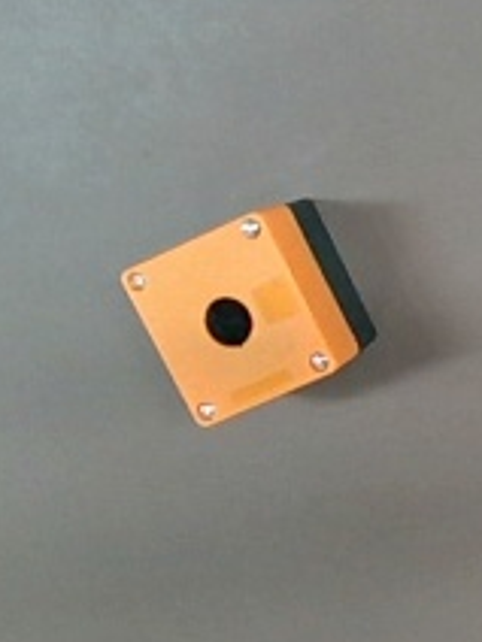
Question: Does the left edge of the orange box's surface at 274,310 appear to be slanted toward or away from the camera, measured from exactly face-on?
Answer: Away from the camera.

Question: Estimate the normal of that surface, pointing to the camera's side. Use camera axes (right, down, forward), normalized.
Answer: x=-0.38, y=0.20, z=-0.91

